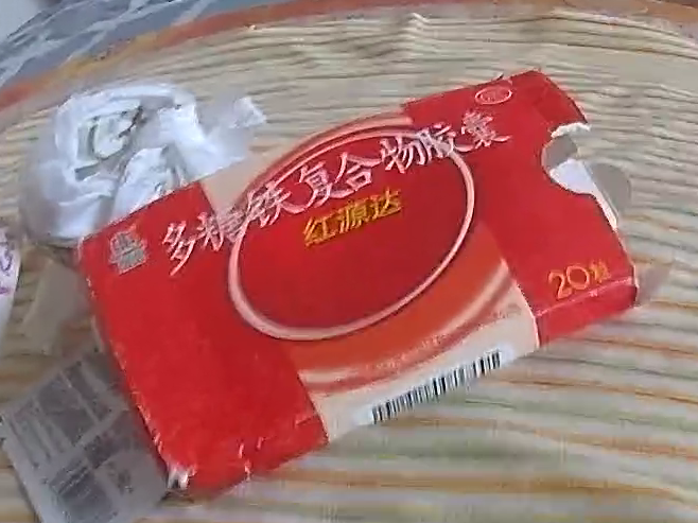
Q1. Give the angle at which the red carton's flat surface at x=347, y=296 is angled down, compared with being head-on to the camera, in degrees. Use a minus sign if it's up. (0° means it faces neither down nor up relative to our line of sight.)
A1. -23

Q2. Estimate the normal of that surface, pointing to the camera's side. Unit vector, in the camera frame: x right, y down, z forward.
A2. (0.03, -0.44, -0.90)

